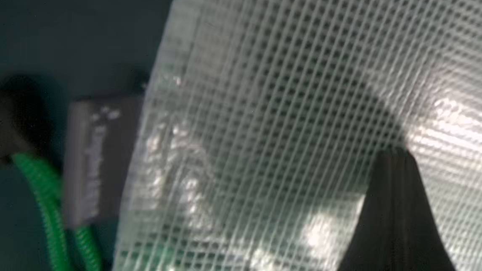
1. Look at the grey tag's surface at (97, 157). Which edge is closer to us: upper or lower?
Upper.
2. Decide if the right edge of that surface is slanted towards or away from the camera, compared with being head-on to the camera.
Towards.
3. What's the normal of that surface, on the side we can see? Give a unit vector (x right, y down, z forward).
[-0.38, 0.50, -0.78]
